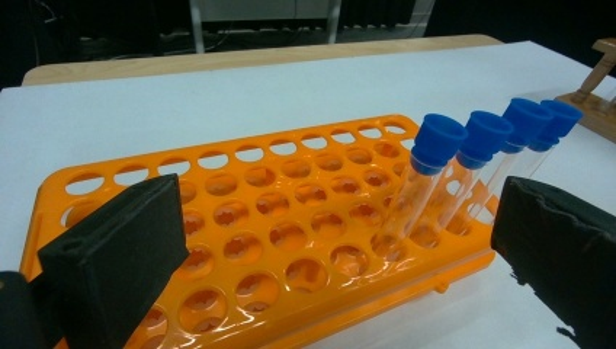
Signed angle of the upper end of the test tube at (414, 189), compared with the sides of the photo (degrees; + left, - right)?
-26

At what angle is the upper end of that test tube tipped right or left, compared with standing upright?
1 deg right

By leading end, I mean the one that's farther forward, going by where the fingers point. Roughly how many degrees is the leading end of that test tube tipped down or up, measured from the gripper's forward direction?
60 deg down

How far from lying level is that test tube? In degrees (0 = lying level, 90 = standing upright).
85 deg

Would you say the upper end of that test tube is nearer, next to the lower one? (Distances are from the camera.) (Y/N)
Y

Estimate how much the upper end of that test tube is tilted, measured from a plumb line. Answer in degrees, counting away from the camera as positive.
-4

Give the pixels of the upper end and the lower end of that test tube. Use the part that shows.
(450, 118) and (381, 257)

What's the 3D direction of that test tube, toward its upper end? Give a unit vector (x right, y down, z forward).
x=0.07, y=-0.68, z=-0.73

